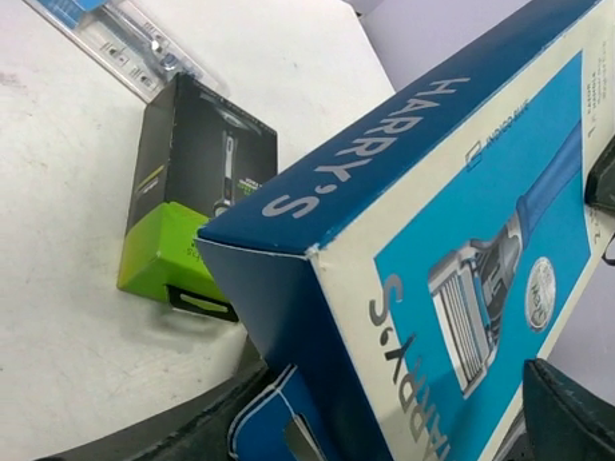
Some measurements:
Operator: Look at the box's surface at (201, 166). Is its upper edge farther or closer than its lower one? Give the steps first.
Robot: Normal (right, down, forward): [0.66, -0.46, -0.60]
Result: farther
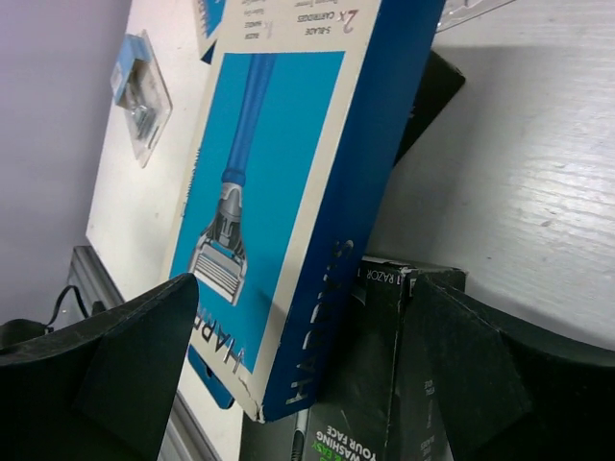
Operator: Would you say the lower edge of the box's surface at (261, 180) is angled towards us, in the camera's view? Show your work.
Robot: Normal (right, down, forward): [-0.71, -0.09, -0.70]
Result: yep
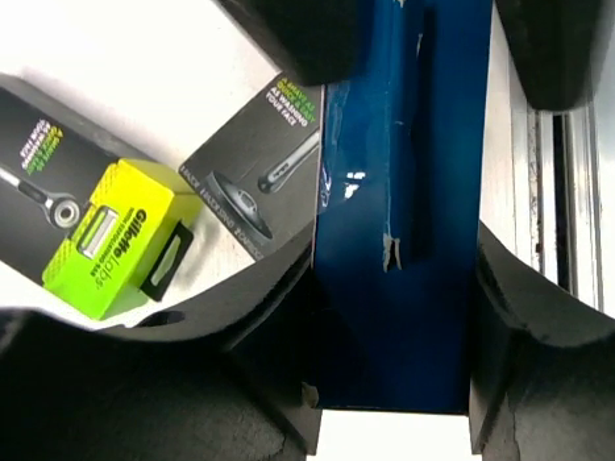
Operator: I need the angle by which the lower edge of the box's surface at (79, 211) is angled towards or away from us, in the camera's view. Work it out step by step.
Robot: Normal (right, down, forward): [-0.23, 0.05, -0.97]
Result: 0 degrees
